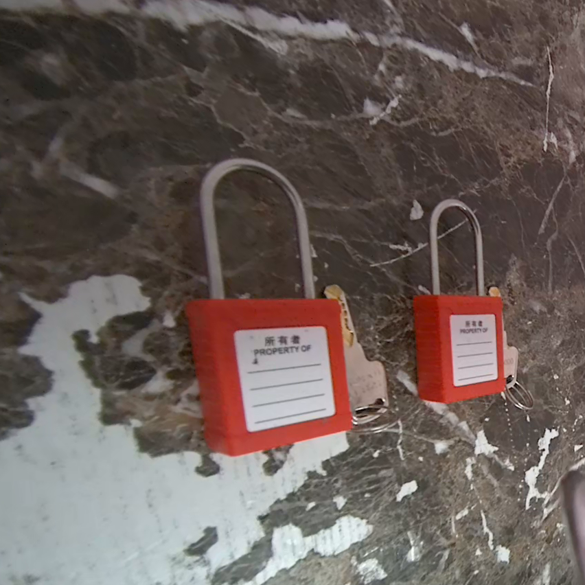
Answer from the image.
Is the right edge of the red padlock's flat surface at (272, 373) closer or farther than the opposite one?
farther
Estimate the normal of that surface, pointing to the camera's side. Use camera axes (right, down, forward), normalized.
[0.39, -0.04, -0.92]
